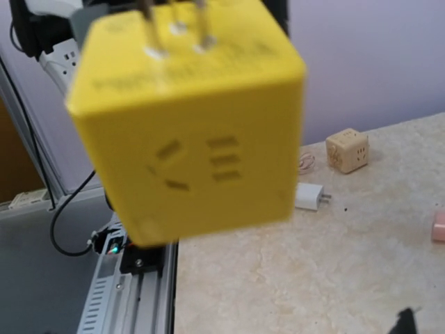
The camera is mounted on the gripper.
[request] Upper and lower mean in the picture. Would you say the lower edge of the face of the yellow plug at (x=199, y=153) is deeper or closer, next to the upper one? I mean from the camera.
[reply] Deeper
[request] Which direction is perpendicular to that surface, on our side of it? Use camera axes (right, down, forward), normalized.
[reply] (0.13, 0.69, -0.71)
